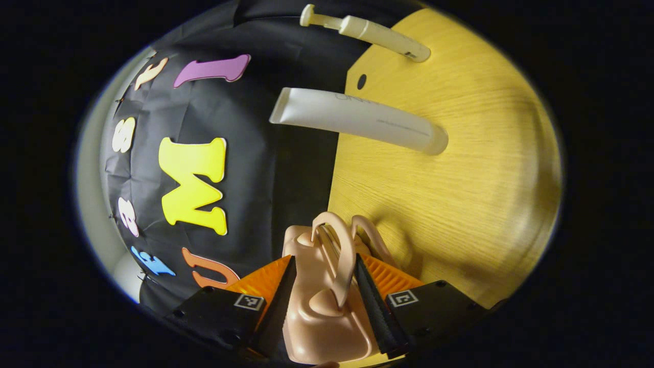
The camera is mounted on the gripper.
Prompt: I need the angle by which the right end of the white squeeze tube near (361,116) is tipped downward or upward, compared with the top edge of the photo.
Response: Down by 15 degrees

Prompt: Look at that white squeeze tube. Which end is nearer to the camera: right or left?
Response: Left

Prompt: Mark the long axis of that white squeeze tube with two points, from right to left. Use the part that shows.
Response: (446,146) and (272,101)

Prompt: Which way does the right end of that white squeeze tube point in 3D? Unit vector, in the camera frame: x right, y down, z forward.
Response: (0.97, 0.14, 0.19)

